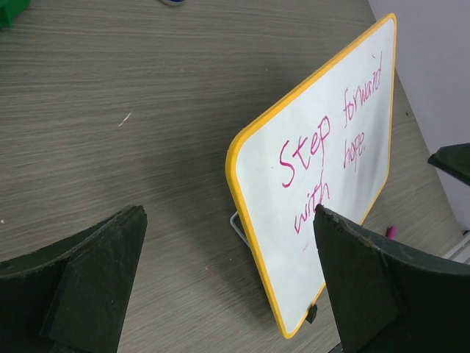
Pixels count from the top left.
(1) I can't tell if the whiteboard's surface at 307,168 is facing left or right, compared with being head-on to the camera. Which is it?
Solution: Right.
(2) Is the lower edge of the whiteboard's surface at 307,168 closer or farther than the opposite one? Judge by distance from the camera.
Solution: Farther.
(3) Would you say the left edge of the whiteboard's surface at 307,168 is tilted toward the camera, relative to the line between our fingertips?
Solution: Yes.
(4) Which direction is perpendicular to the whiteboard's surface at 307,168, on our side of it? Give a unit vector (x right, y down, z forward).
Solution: (0.73, 0.23, -0.64)
